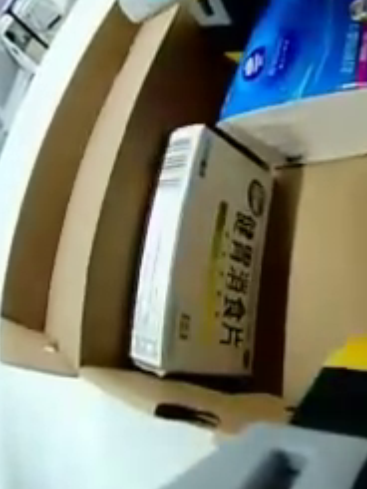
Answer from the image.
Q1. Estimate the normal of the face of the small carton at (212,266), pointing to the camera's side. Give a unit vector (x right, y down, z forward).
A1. x=0.63, y=0.00, z=-0.78

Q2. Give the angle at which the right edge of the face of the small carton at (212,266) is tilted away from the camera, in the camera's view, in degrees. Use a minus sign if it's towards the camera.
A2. 43

